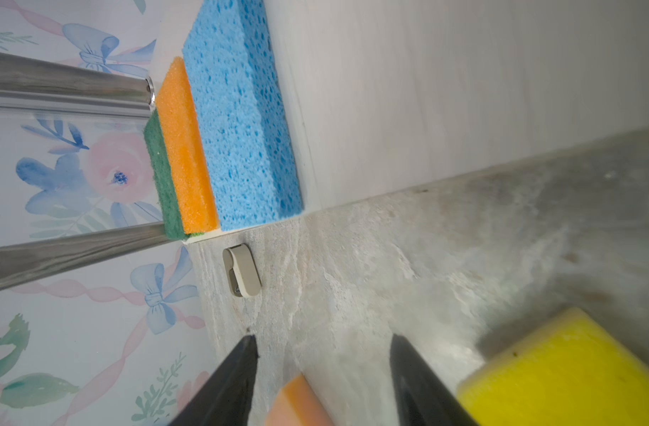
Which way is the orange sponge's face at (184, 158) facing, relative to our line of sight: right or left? left
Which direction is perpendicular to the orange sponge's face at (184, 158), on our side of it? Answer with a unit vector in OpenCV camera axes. (-0.68, 0.18, -0.71)
